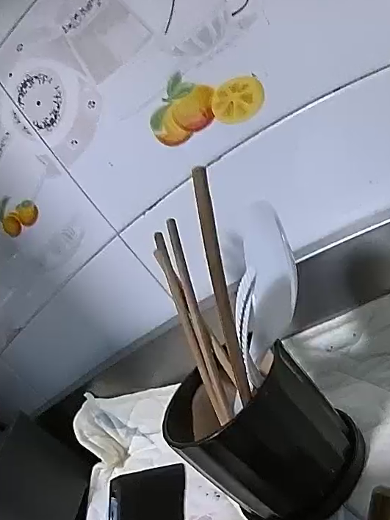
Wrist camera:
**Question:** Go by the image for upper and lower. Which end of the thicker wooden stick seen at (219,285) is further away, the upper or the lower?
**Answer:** the lower end

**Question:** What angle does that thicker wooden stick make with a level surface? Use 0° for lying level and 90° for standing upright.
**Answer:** 64 degrees

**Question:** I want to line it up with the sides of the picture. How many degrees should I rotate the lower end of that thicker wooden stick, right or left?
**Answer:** turn it left by 12 degrees

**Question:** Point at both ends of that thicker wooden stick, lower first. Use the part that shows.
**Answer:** (246,403) and (197,166)

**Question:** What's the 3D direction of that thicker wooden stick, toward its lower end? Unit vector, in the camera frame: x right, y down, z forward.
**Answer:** (0.22, 0.94, 0.27)

